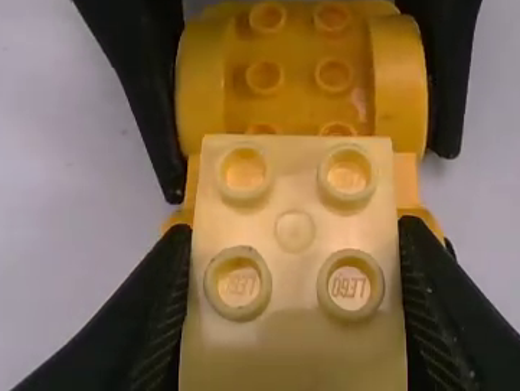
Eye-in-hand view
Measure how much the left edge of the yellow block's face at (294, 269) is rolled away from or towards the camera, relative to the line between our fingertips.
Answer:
0 deg
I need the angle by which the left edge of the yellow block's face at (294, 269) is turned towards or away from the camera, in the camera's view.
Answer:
0 deg
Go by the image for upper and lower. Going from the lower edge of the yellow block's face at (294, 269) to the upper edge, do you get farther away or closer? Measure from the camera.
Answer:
farther away
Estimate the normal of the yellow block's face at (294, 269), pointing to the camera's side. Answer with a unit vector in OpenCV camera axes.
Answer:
[-0.06, -0.26, -0.96]
